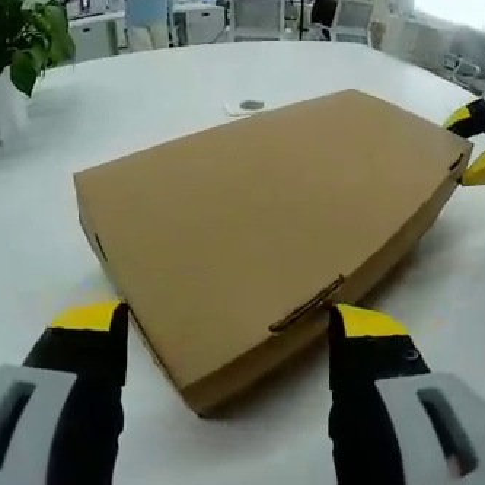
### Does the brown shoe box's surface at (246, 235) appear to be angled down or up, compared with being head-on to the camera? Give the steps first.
Normal (right, down, forward): x=0.04, y=-0.65, z=-0.76
Result: Up

